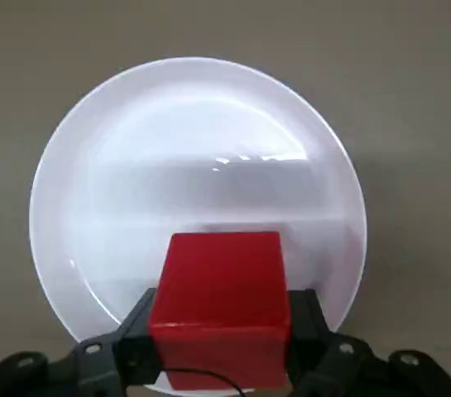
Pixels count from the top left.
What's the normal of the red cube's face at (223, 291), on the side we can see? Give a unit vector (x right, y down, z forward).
x=-0.05, y=-0.84, z=-0.53
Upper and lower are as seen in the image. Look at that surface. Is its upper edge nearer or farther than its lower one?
Farther.
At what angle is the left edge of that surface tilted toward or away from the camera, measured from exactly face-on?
5 degrees away.
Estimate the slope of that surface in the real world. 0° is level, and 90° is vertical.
63 degrees.
